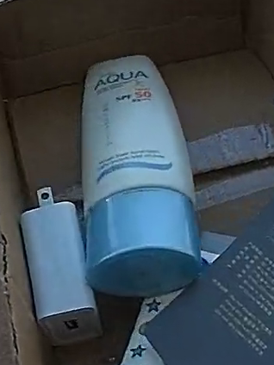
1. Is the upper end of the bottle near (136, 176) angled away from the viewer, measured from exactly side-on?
yes
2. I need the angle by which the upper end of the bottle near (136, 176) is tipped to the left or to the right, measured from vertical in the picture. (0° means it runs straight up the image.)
5 degrees left
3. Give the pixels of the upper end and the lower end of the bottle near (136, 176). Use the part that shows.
(121, 57) and (143, 296)
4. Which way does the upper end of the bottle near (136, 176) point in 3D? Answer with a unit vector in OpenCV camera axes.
[-0.05, -0.70, 0.71]
